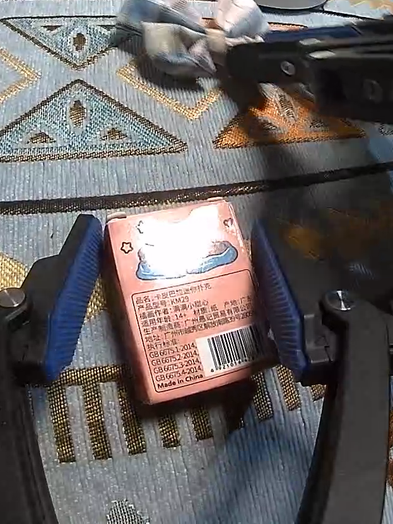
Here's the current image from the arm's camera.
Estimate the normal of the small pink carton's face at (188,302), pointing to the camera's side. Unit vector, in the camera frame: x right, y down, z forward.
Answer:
[0.23, -0.21, -0.95]
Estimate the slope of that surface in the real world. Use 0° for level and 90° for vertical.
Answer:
6°.
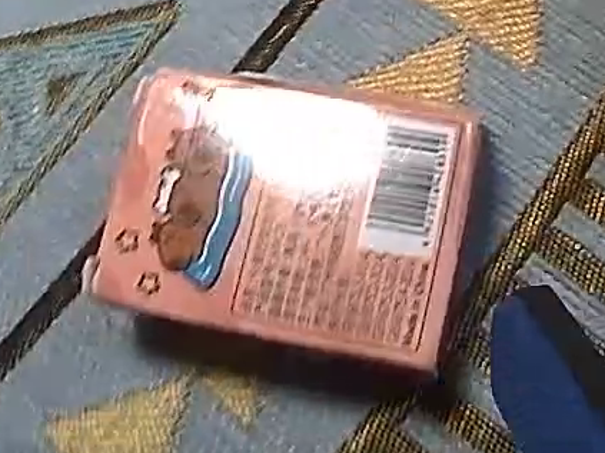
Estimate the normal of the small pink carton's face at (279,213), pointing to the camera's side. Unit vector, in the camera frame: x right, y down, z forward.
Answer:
[-0.09, -0.15, -0.98]
